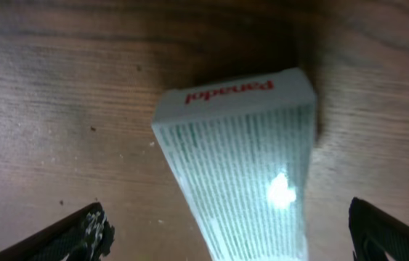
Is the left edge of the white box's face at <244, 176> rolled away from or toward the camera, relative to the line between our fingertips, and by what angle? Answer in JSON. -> {"direction": "away", "degrees": 1}
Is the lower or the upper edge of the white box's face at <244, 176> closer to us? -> upper
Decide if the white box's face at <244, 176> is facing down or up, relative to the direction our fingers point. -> down
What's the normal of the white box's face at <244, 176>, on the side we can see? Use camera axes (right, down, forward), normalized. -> (-0.08, 0.54, -0.84)
